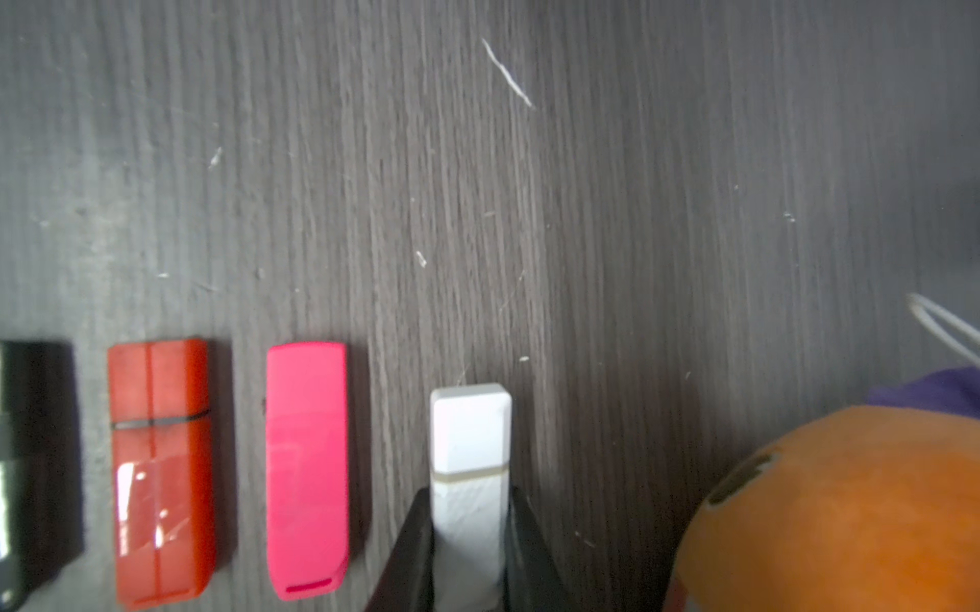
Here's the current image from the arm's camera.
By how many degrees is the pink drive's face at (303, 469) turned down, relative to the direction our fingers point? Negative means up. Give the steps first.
Normal (right, down, forward): [0.28, -0.05, -0.96]
Fingers: [-0.04, -0.44, 0.90]
Result: -29

